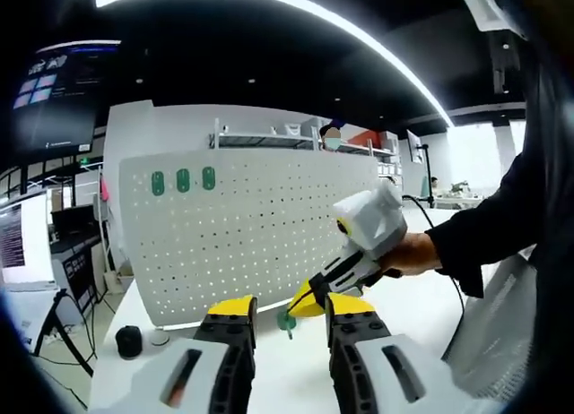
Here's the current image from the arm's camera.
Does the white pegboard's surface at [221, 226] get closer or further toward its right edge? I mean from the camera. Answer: further
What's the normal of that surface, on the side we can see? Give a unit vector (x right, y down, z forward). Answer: x=0.46, y=0.04, z=-0.88
